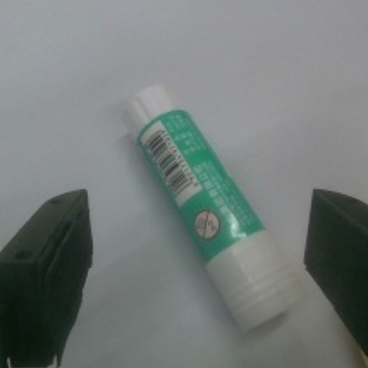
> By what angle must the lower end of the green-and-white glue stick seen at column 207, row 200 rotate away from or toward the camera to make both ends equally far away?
Turn it 19 deg away from the camera.
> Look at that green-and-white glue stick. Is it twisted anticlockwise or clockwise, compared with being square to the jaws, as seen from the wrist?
Anticlockwise.
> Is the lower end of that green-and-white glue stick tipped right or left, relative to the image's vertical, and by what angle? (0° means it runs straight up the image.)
32 deg right.
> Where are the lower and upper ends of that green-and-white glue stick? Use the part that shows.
column 277, row 314 and column 141, row 91
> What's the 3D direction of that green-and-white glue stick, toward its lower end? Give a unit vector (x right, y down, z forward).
x=0.48, y=0.80, z=-0.36
